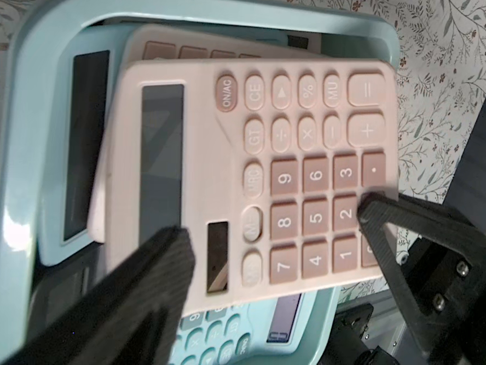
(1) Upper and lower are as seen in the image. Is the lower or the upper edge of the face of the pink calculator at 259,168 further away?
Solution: lower
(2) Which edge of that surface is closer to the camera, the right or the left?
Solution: left
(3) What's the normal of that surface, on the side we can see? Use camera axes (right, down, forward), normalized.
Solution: [0.11, 0.31, -0.94]
